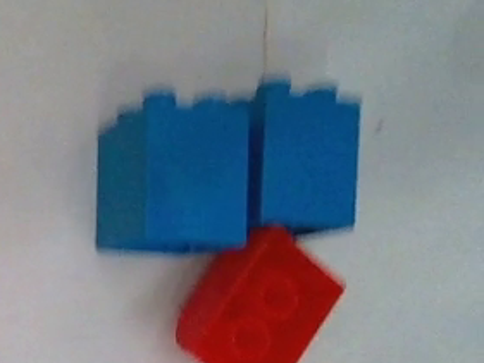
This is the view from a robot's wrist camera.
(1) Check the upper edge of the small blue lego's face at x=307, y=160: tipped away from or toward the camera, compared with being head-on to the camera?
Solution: Away
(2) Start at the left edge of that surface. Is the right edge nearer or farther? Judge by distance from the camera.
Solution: Farther
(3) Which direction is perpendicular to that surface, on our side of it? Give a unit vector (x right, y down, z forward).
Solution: (0.58, -0.19, -0.79)
